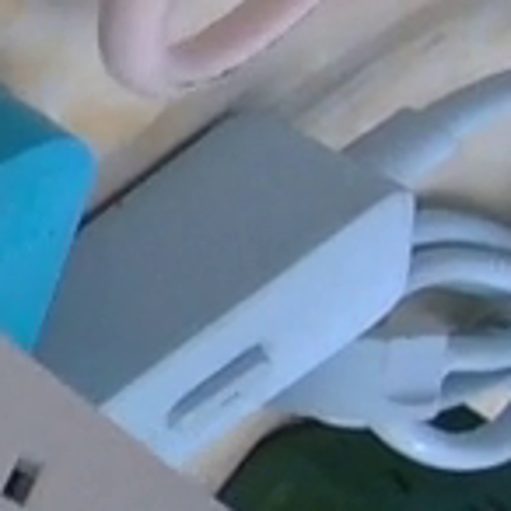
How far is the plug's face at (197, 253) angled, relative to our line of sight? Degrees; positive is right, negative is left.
-3
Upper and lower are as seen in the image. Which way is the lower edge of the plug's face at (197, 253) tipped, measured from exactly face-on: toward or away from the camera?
Toward
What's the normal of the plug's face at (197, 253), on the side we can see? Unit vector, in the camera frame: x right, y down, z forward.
(-0.02, -0.50, -0.87)
